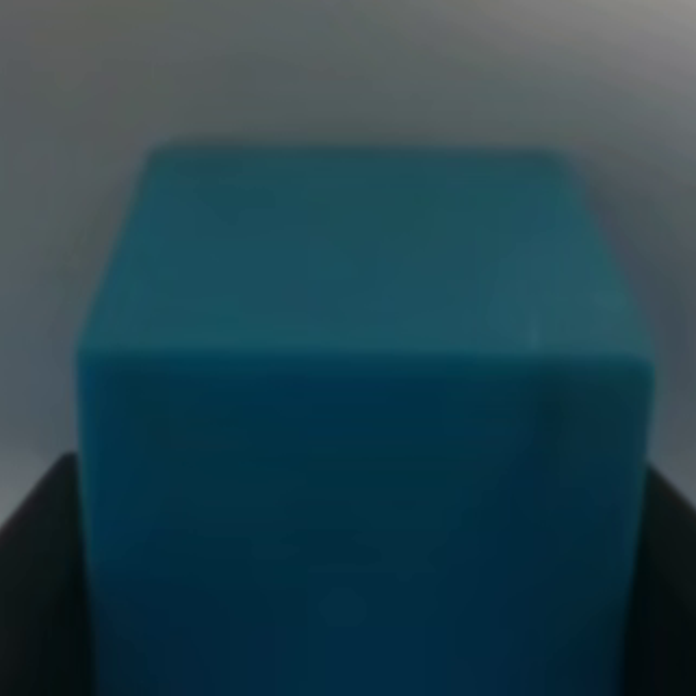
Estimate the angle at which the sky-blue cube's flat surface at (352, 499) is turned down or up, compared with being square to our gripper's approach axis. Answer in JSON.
{"direction": "up", "degrees": 6}
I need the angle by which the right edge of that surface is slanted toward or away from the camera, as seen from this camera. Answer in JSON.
{"direction": "away", "degrees": 3}
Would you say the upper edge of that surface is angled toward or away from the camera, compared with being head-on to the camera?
Toward
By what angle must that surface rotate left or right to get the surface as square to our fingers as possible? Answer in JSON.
{"turn": "left", "degrees": 1}
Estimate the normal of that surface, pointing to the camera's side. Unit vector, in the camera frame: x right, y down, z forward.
(0.04, 0.40, -0.91)
